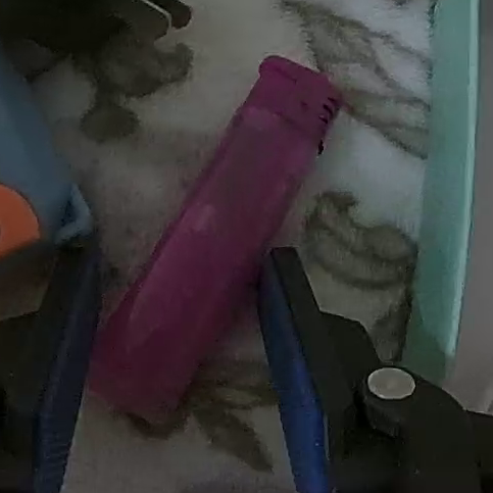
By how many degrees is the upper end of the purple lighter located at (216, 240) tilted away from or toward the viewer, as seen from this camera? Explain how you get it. Ends: upper (316, 71); lower (111, 405)
Axis, lower to upper (right, down, forward): (0.50, -0.84, 0.21)
Result: Away by 13 degrees.
